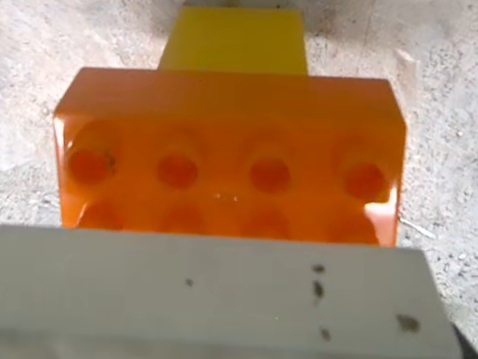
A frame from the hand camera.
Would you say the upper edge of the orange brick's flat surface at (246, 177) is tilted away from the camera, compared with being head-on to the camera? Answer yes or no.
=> no
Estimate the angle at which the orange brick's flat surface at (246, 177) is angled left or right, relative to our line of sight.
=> 1 deg left
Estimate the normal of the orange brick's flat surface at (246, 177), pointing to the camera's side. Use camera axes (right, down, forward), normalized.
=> x=-0.03, y=0.38, z=-0.93
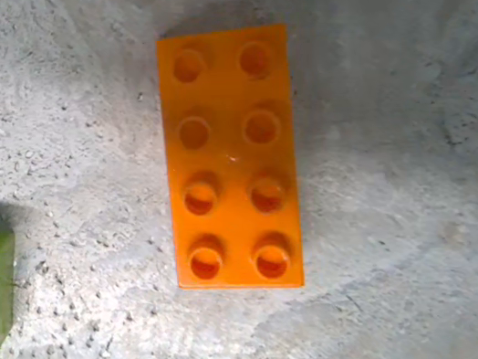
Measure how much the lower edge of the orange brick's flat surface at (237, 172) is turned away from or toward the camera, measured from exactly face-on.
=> 12 deg away
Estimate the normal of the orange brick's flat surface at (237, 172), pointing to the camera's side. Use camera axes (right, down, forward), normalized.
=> x=0.10, y=0.22, z=-0.97
